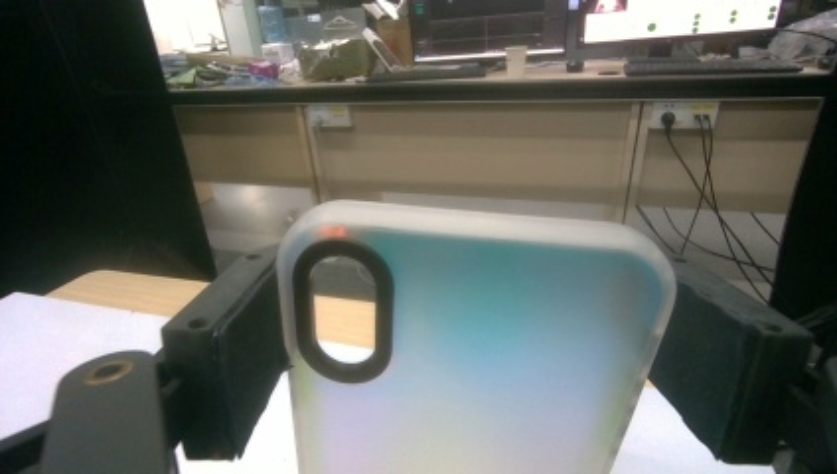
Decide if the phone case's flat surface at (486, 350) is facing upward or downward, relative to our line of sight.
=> Down
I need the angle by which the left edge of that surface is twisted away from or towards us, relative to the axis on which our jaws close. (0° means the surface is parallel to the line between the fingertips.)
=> 4 deg away
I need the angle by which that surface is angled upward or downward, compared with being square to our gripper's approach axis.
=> 4 deg down
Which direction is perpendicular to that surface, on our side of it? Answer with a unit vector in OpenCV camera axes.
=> (-0.07, 0.37, -0.93)
